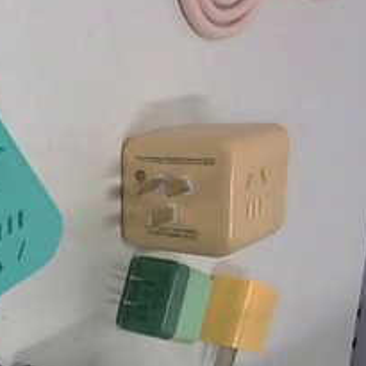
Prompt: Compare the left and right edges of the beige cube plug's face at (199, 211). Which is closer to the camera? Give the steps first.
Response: Normal (right, down, forward): x=-0.45, y=0.14, z=-0.88
Result: right

